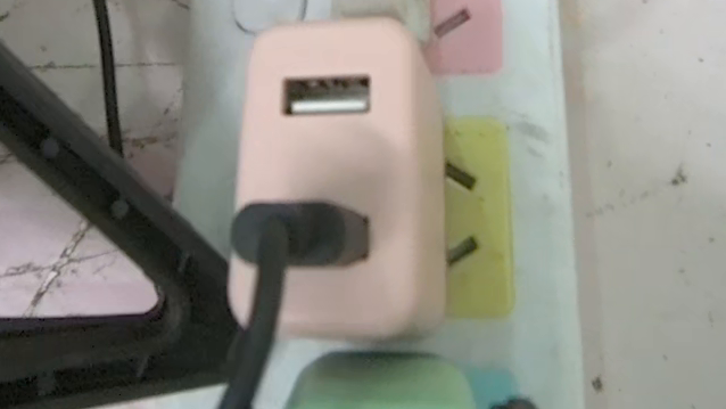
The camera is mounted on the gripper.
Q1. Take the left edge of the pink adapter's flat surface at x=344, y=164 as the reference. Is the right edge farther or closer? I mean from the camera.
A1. Closer.

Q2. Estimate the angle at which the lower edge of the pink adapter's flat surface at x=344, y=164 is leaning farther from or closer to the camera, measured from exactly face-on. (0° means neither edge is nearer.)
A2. 10° closer.

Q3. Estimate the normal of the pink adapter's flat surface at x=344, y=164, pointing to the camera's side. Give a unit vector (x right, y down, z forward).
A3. (-0.15, -0.12, -0.98)

